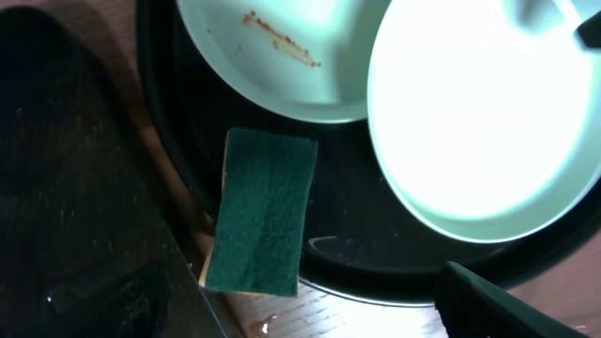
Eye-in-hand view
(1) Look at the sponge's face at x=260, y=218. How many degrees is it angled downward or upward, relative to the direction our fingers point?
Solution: 36° up
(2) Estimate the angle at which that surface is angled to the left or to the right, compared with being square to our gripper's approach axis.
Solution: 10° right
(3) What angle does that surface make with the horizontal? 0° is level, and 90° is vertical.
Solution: 13°
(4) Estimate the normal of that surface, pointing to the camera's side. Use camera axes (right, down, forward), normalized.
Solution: [0.14, -0.17, -0.98]
